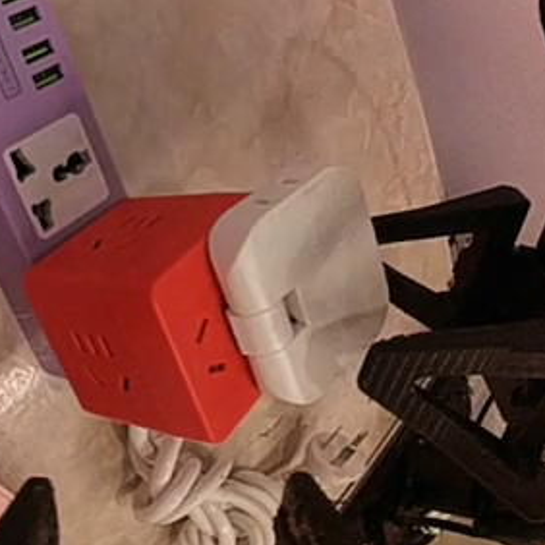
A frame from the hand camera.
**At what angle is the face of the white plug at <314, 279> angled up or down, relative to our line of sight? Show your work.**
Normal (right, down, forward): x=0.71, y=0.11, z=-0.69
Result: 10 degrees down

